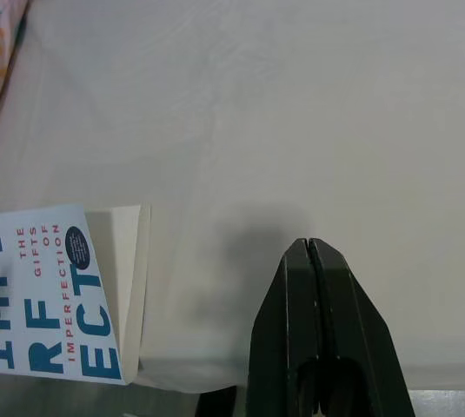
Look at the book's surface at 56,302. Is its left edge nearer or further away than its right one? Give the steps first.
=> Normal (right, down, forward): [-0.47, 0.07, -0.88]
Result: Further away.
